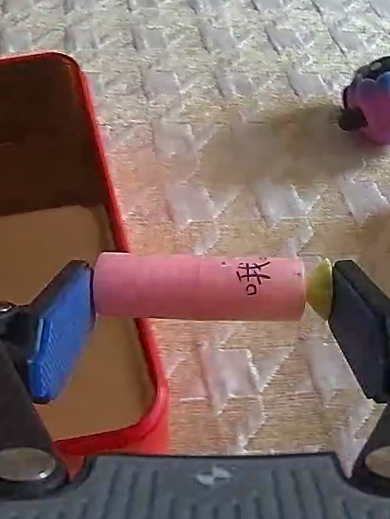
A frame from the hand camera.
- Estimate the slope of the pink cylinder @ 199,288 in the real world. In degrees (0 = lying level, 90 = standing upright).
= 1°
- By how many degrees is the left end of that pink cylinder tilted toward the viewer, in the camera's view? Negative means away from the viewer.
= 0
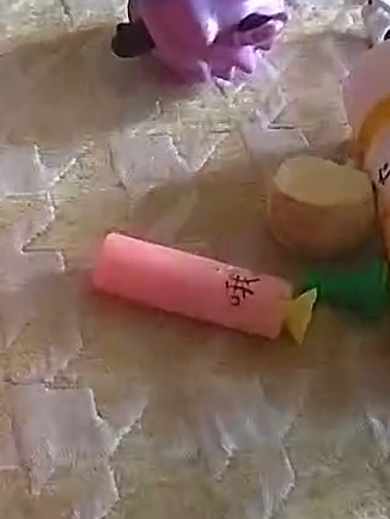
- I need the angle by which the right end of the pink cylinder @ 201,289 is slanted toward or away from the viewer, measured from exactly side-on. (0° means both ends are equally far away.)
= 7° toward the viewer
